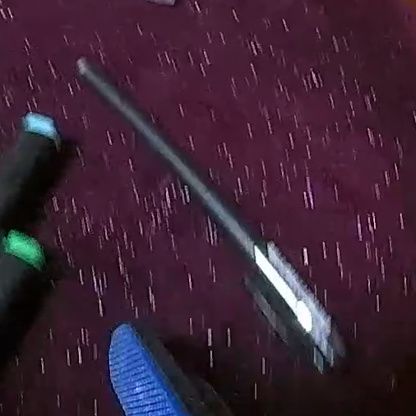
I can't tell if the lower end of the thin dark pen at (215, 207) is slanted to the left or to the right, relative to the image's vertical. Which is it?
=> to the right
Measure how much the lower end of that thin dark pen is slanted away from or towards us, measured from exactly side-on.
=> 23 degrees towards us
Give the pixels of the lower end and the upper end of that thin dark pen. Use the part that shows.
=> (333, 366) and (79, 61)
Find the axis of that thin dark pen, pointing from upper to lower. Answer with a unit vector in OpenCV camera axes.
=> (0.62, 0.70, -0.35)
